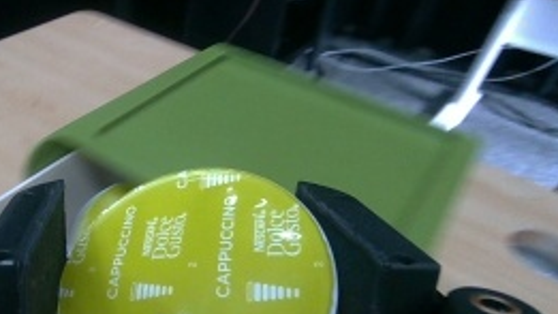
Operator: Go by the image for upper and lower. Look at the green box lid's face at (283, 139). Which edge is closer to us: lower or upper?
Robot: The lower edge
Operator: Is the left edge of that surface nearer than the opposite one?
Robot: Yep
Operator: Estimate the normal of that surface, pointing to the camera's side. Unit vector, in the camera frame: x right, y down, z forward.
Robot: (0.23, -0.80, -0.55)
